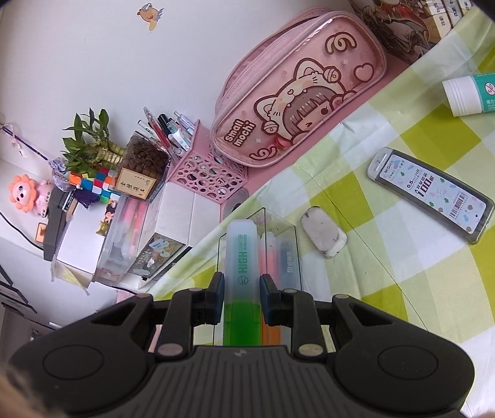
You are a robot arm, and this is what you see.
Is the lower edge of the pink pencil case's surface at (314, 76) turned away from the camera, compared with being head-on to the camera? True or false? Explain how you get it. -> Normal (right, down, forward): [0.04, 0.70, -0.72]
Result: True.
